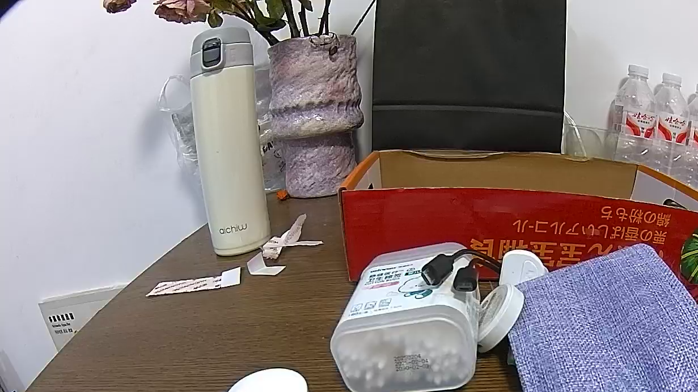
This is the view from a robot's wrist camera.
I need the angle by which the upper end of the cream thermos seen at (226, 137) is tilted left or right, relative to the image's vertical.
6° left
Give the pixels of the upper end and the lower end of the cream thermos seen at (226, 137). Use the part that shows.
(219, 22) and (245, 254)
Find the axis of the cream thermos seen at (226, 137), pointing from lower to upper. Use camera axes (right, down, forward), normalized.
x=-0.09, y=-0.97, z=-0.24
